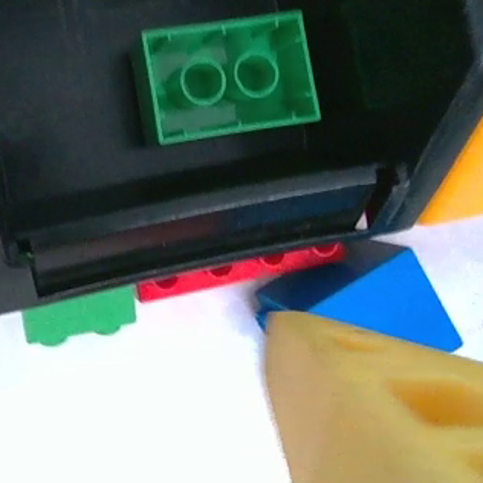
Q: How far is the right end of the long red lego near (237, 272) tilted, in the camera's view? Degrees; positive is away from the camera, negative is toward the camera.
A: 19
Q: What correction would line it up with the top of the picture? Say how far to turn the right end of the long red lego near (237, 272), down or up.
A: turn it 12° down
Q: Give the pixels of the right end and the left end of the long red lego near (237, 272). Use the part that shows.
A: (344, 250) and (136, 293)
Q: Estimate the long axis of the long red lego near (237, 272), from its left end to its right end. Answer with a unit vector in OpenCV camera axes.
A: x=0.92, y=-0.21, z=0.34
